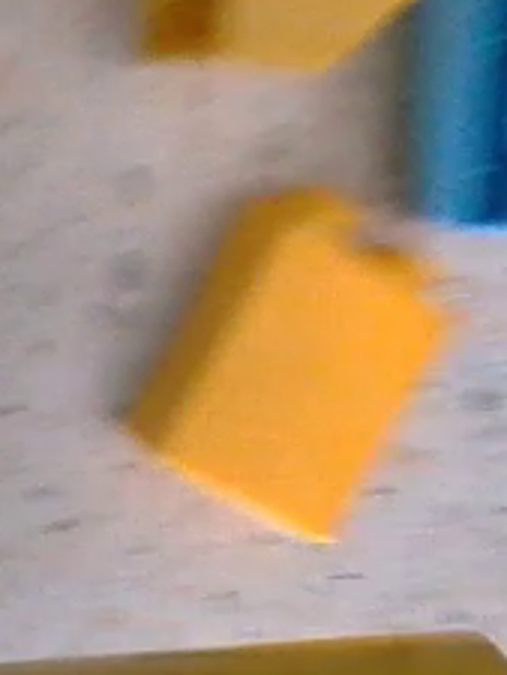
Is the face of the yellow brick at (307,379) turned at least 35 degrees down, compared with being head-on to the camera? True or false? False
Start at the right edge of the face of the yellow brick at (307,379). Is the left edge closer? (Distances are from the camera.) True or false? True
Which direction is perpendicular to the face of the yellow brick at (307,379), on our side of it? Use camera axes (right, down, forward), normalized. x=0.38, y=0.21, z=-0.90
